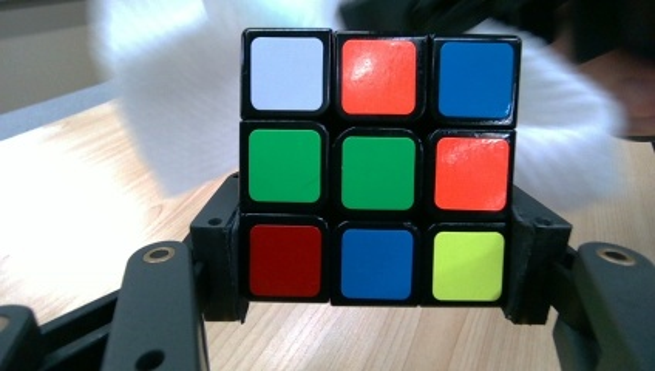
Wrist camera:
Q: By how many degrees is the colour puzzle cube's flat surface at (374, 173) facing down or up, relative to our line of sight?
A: down by 5 degrees
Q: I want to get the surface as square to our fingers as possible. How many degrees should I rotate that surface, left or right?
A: turn it right by 1 degree
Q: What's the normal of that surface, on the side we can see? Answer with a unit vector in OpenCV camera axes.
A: x=-0.02, y=0.12, z=-0.99
